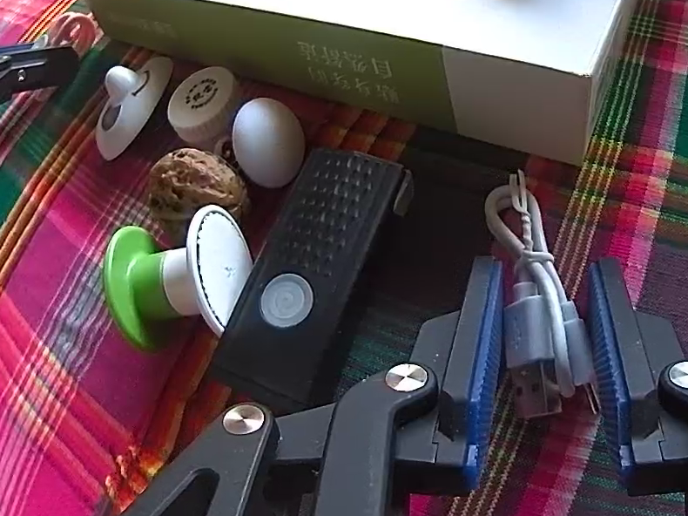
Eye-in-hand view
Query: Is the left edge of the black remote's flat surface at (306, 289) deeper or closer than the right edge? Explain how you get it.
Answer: Normal (right, down, forward): (-0.29, -0.46, -0.84)
Result: Deeper.
